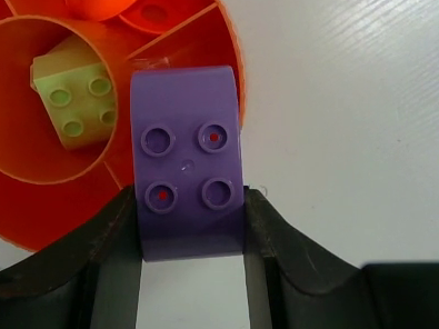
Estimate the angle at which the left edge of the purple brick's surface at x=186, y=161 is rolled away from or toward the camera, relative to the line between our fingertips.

1 degree away

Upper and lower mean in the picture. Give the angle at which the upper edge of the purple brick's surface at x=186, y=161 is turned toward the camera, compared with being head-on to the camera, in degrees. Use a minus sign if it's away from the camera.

1

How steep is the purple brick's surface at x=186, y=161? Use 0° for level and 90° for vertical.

14 degrees

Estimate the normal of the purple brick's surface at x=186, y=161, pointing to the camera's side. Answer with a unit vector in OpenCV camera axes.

x=0.00, y=0.03, z=-1.00

